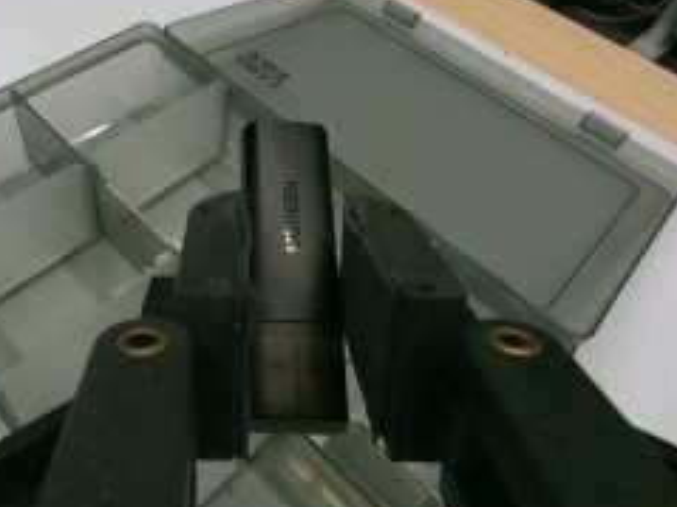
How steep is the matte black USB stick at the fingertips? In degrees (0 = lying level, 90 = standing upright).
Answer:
12°
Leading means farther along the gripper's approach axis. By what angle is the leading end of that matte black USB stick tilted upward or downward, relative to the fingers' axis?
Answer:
46° up
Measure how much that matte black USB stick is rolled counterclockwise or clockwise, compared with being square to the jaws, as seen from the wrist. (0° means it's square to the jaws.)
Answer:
4° CCW
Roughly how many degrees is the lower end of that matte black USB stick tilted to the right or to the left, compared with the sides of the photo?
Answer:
5° right
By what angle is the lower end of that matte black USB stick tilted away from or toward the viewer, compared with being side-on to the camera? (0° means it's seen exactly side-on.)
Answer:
22° toward
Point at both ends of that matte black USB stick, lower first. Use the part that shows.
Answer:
(307, 433) and (279, 118)
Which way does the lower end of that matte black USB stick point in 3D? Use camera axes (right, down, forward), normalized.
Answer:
[0.11, 0.92, -0.37]
